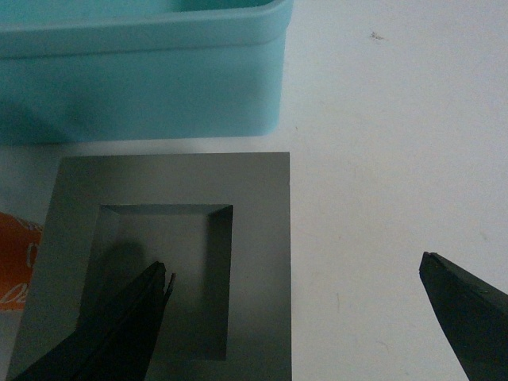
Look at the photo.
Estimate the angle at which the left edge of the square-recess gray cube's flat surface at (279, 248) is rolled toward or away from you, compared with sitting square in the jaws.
6° away.
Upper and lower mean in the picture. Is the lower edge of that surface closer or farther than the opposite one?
Closer.
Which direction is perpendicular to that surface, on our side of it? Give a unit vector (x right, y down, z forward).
[-0.09, -0.36, -0.93]
